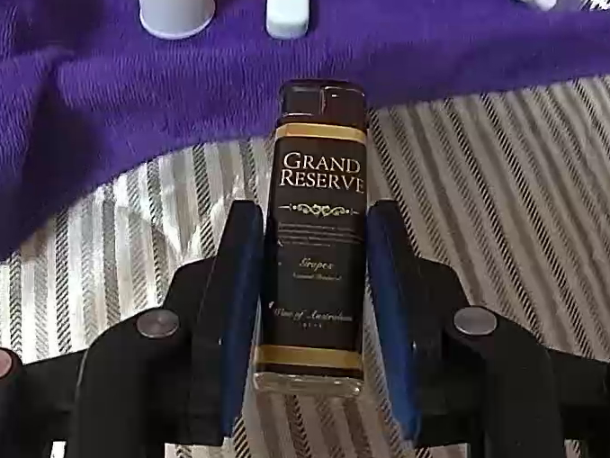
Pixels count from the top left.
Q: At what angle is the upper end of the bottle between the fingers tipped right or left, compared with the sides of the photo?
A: 4° right
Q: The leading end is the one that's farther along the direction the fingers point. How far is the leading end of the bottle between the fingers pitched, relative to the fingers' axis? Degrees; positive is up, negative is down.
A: 38
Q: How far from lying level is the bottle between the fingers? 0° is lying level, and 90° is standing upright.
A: 3°
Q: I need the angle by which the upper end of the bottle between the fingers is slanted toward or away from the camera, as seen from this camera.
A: 22° away from the camera
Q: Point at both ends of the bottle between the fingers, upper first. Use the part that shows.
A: [328, 81] and [304, 394]
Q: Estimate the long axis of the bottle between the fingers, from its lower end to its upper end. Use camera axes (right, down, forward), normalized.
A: x=0.08, y=-0.93, z=0.35
